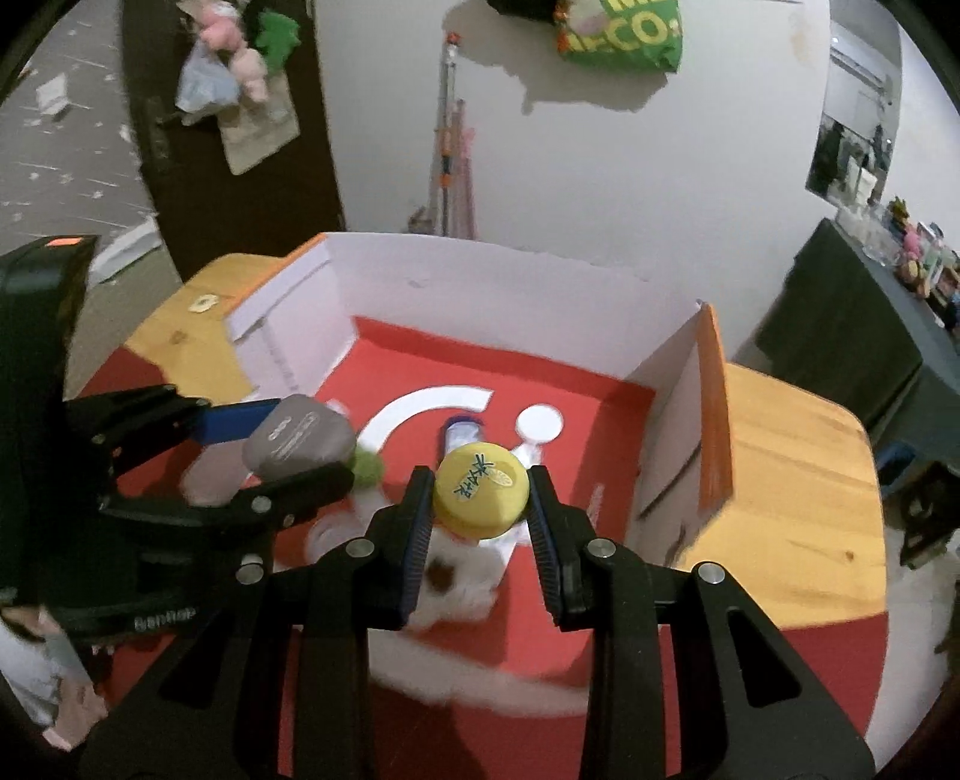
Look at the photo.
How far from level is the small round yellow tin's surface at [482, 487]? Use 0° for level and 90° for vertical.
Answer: 8°.
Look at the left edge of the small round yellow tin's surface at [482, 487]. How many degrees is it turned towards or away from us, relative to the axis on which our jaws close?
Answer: 2° away from us.
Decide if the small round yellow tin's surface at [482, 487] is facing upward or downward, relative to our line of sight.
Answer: Upward.
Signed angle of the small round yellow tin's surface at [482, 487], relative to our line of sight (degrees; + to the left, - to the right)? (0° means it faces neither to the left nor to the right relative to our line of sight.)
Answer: 1
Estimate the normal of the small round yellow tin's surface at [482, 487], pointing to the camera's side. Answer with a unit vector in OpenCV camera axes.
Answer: x=-0.03, y=-0.52, z=-0.85
